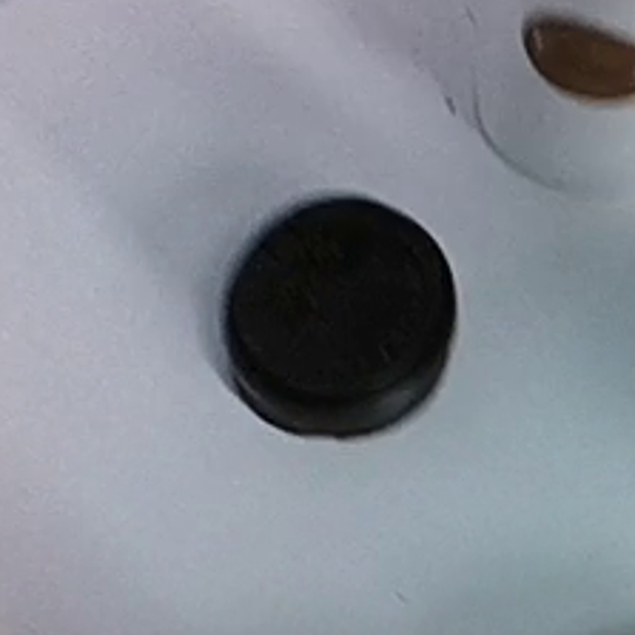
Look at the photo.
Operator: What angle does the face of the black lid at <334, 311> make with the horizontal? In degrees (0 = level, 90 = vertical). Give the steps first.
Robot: Normal (right, down, forward): [-0.05, -0.39, -0.92]
Up: [-0.07, -0.51, -0.86]
Result: 8 degrees.
